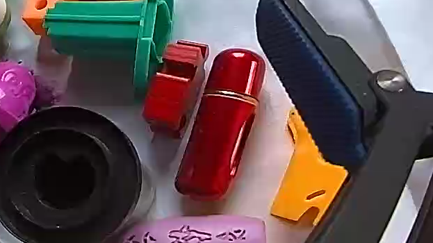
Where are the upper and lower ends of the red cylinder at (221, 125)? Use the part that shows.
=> (240, 48) and (198, 200)
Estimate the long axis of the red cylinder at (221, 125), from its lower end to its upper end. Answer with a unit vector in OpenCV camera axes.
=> (0.22, -0.97, 0.11)
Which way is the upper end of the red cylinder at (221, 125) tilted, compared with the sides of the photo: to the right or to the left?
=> Right.
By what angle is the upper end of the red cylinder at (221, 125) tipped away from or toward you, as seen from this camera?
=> 6 degrees away.
